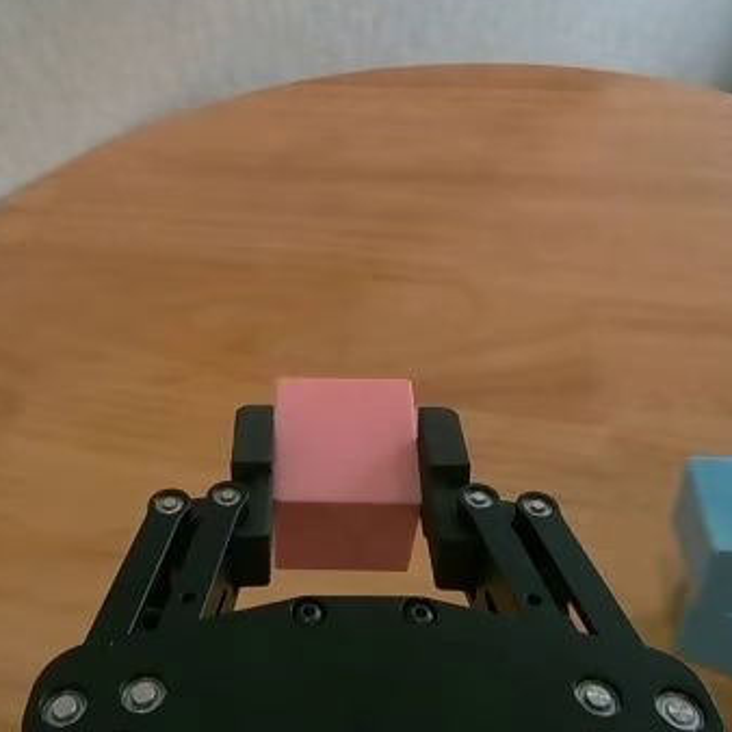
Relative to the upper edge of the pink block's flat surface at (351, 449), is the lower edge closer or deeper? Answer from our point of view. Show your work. Normal (right, down, forward): (0.01, -0.63, -0.78)
Result: closer
